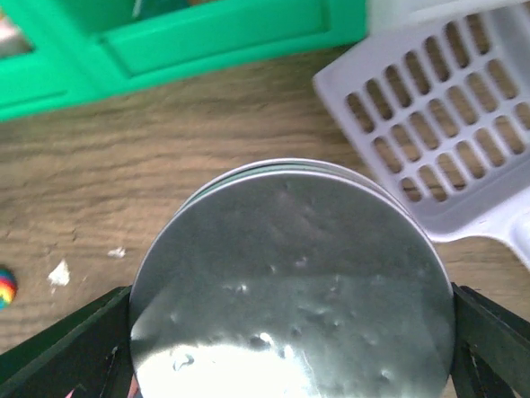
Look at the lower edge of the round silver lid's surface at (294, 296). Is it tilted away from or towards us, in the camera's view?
away
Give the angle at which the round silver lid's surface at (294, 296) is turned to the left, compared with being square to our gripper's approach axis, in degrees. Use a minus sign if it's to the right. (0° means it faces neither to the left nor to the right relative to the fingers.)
0
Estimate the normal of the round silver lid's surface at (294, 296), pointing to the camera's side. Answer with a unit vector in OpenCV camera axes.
x=-0.08, y=0.12, z=-0.99
